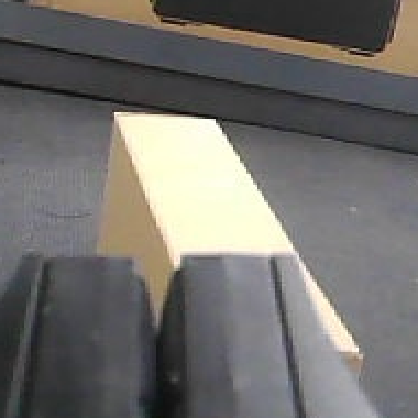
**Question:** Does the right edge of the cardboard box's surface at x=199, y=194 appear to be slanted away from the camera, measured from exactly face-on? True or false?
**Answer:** True.

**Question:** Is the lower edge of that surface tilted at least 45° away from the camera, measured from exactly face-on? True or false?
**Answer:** False.

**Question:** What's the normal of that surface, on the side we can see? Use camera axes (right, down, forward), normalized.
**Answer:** [0.17, -0.91, -0.38]

